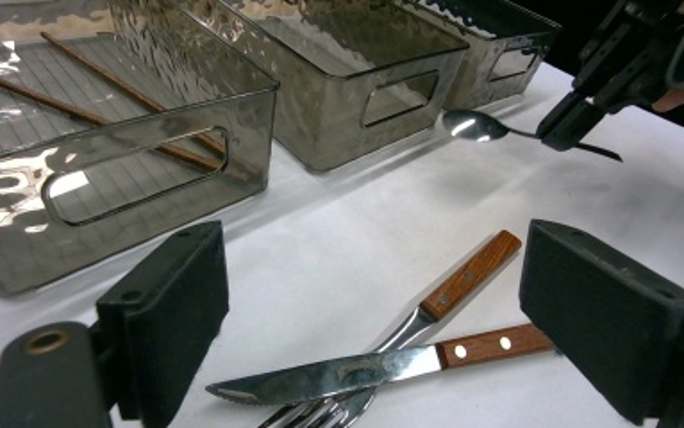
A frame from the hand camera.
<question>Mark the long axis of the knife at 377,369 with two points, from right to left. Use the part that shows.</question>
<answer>547,334 and 208,402</answer>
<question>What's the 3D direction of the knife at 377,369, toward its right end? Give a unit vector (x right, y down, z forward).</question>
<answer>(0.96, -0.07, 0.28)</answer>
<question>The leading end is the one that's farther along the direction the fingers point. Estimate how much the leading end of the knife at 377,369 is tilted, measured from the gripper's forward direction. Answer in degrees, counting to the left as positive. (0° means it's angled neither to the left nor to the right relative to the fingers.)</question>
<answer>-73</answer>
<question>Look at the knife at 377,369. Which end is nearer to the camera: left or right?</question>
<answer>left</answer>
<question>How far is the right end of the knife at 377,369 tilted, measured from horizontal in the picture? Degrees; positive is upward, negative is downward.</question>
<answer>11</answer>
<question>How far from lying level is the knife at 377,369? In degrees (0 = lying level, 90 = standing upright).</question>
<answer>2°</answer>
